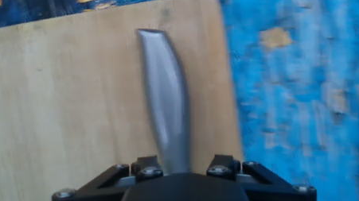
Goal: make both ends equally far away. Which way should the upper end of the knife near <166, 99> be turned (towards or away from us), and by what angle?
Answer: Turn it away from us by 11°.
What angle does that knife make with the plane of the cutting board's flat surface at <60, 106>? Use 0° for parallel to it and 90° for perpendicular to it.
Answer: 2°.
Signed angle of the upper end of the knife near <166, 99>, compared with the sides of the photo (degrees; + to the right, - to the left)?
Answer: -8
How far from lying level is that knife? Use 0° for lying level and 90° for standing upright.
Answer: 2°.
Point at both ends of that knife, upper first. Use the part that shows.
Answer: <156, 27> and <177, 174>
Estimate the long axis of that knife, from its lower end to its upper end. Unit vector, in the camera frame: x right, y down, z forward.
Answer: (-0.14, -0.97, -0.19)
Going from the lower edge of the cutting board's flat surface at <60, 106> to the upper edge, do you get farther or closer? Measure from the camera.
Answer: Closer.
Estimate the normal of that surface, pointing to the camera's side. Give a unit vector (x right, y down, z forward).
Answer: (-0.04, 0.15, -0.99)
